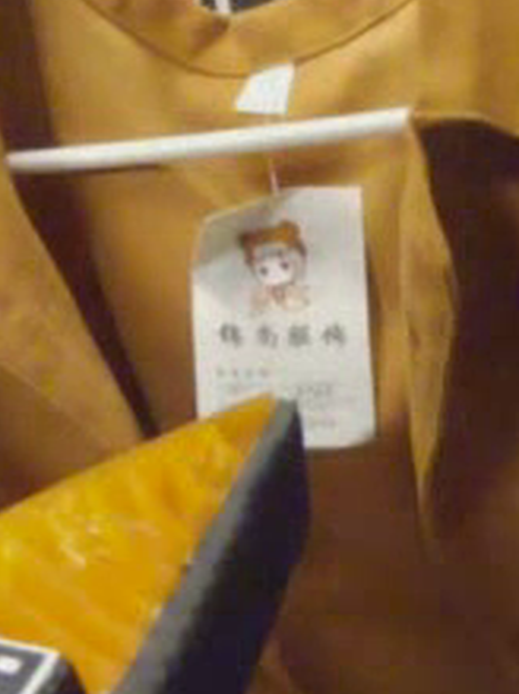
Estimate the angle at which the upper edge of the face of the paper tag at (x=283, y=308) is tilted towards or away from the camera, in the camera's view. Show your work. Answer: Normal (right, down, forward): [-0.56, 0.00, -0.83]
Result: away by 2°
